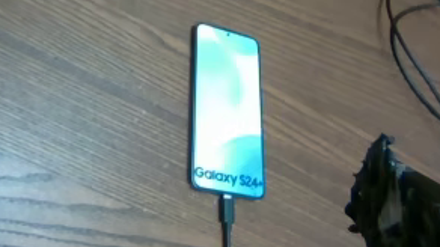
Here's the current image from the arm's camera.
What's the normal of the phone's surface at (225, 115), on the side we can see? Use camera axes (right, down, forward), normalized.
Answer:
(0.55, -0.20, -0.81)
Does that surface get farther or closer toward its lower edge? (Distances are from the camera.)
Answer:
closer
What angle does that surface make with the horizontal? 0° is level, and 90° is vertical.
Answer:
3°
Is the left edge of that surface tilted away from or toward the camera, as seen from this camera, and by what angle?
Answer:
toward the camera by 34°
